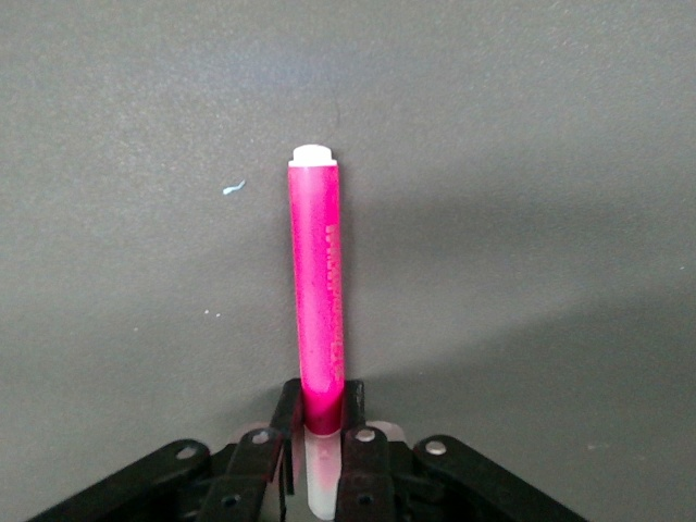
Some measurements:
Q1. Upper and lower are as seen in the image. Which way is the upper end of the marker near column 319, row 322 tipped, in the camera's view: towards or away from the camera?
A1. towards

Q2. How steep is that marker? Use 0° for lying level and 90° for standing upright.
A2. 3°

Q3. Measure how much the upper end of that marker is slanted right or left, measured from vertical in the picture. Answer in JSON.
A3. {"direction": "left", "degrees": 2}

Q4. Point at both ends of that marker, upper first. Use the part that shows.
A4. column 314, row 145 and column 324, row 519

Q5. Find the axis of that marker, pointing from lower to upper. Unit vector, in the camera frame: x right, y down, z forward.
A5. (-0.01, -0.97, -0.25)

